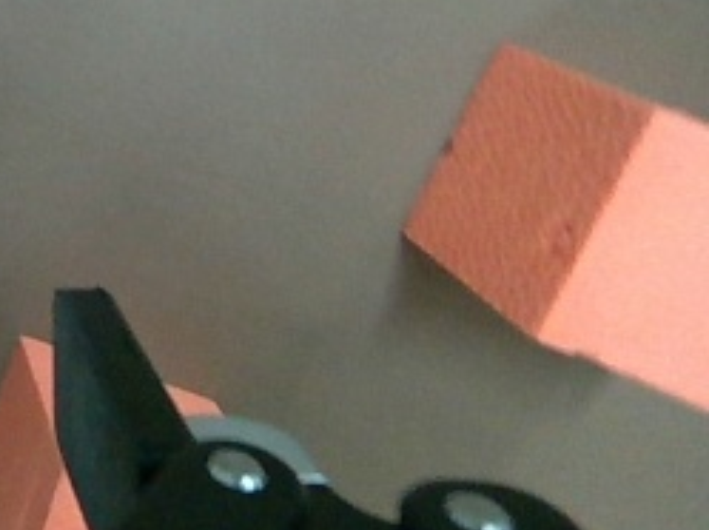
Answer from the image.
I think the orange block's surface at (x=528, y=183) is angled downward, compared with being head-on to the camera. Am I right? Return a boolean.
False

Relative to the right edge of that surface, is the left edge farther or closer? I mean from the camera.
Farther.

